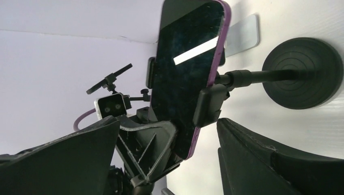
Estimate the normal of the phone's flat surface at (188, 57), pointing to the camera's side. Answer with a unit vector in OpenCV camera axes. [-0.76, 0.11, -0.63]
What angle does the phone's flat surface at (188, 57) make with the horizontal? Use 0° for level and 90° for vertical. 16 degrees
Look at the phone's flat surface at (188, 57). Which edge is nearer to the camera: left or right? Right
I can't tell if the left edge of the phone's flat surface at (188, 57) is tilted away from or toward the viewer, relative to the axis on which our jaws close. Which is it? Away
